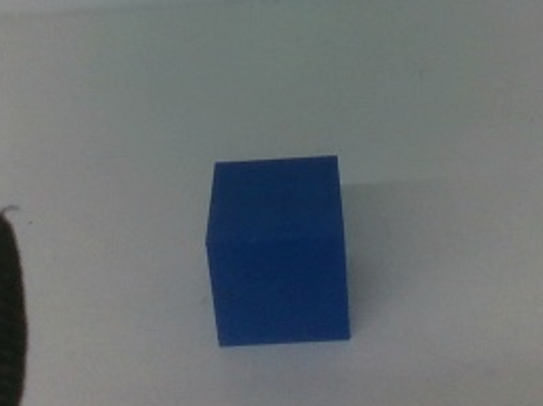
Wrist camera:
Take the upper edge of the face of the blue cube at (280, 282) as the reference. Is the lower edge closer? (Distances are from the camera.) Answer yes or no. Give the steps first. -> Normal (right, down, forward): [0.01, 0.59, -0.80]
Result: No
